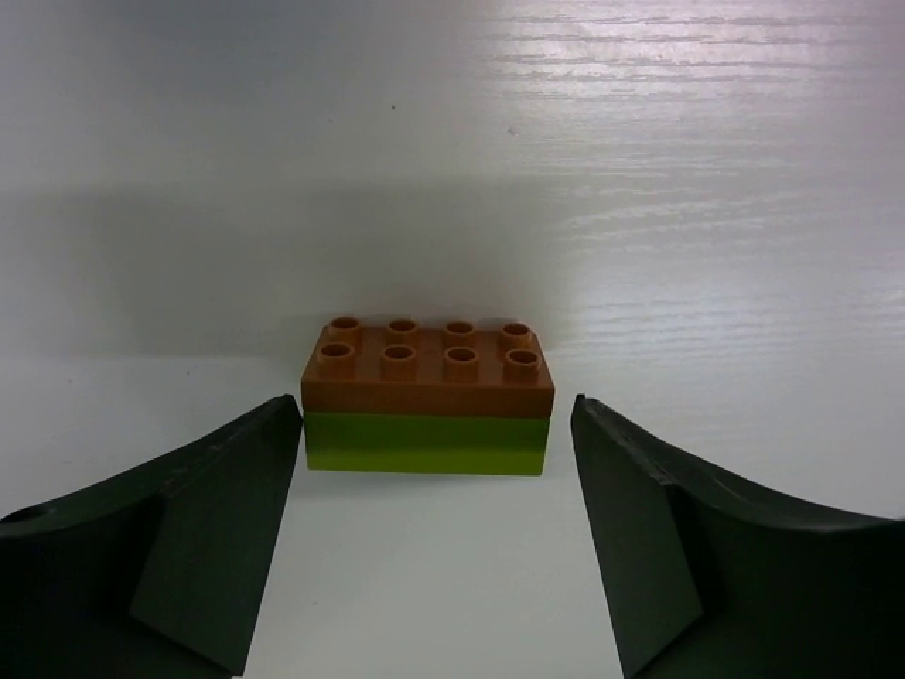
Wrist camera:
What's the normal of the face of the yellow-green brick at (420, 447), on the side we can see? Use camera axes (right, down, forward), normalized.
(0.00, 0.44, -0.90)

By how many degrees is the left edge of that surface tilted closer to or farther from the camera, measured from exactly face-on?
3 deg farther

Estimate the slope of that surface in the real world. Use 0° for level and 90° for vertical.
1 deg

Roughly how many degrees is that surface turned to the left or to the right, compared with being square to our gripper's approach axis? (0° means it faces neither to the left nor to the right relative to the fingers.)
0 deg

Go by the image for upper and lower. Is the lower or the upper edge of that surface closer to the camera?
Upper

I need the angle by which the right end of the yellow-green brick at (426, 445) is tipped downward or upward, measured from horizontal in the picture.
2 deg down

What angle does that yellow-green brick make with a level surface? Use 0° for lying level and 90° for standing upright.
1 deg

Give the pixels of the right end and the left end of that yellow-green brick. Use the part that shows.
(549, 449) and (302, 441)

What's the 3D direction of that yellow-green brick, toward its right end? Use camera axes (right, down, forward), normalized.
(1.00, 0.04, 0.02)

